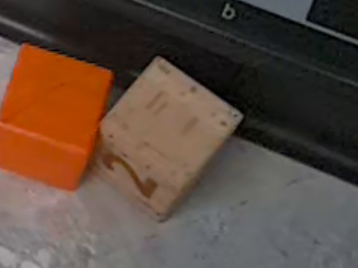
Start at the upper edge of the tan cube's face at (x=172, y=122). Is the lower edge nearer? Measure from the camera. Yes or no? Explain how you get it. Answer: Normal (right, down, forward): x=0.24, y=-0.41, z=-0.88
Result: yes
